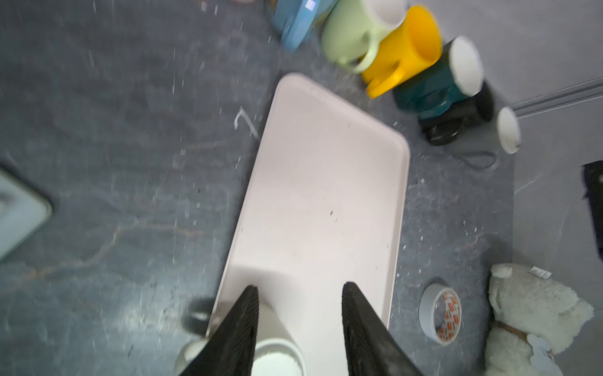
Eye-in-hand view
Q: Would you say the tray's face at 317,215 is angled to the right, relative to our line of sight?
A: Yes.
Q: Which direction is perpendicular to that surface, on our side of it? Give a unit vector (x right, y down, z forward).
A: (0.44, -0.06, -0.90)
